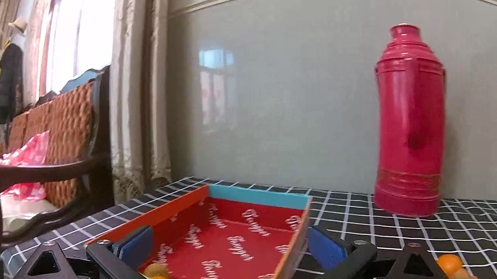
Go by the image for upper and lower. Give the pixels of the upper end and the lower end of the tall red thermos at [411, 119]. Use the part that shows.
[398, 24] and [407, 216]
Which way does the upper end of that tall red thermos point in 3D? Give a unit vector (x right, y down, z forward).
x=-0.08, y=-0.99, z=-0.07
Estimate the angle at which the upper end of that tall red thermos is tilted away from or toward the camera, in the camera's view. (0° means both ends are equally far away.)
1° toward the camera.
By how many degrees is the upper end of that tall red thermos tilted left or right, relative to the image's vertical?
3° left.
